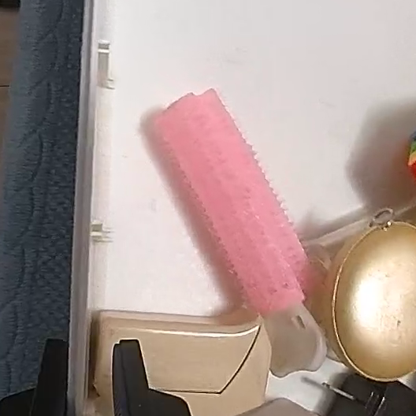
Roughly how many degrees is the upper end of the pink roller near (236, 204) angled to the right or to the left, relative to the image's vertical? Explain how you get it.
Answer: Ends: upper (178, 99); lower (288, 311)
Result: left by 28 deg
